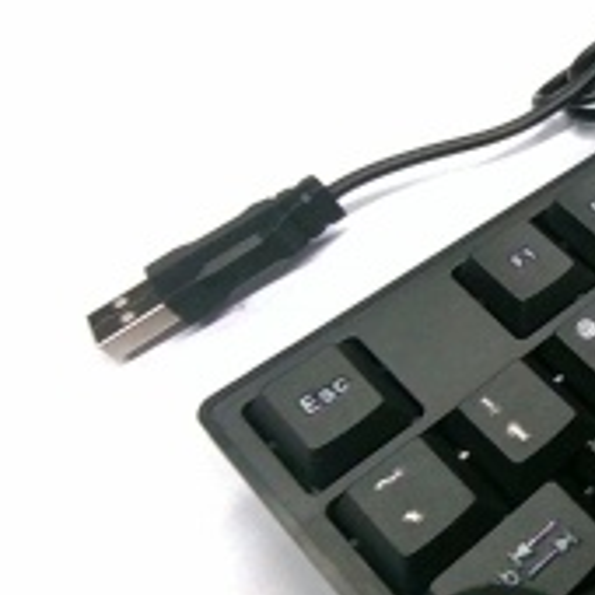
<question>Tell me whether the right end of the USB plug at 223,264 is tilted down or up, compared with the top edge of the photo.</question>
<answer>Up</answer>
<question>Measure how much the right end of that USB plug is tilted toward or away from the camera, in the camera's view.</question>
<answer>0 degrees</answer>
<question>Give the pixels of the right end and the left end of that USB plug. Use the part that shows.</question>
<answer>330,192 and 101,346</answer>
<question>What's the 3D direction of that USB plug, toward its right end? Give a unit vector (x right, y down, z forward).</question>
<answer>(0.77, -0.64, 0.03)</answer>
